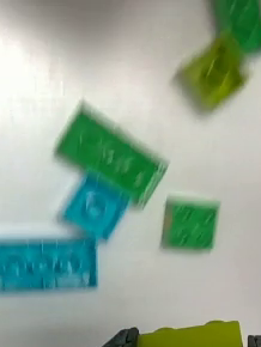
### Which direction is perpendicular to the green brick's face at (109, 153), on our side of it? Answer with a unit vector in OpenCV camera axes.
(0.18, -0.02, -0.98)

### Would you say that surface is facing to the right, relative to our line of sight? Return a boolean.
True

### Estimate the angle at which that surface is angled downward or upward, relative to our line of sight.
4° upward.

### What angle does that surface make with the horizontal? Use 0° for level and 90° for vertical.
2°.

